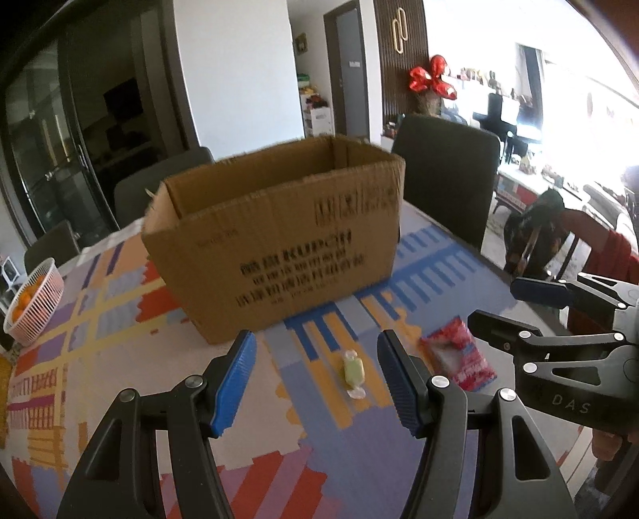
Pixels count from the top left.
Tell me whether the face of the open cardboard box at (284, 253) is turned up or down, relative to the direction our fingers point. down
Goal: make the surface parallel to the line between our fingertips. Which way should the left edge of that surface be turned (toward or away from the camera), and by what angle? turn it away from the camera by 22°
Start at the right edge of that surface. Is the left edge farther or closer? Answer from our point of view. closer
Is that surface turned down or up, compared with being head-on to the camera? down
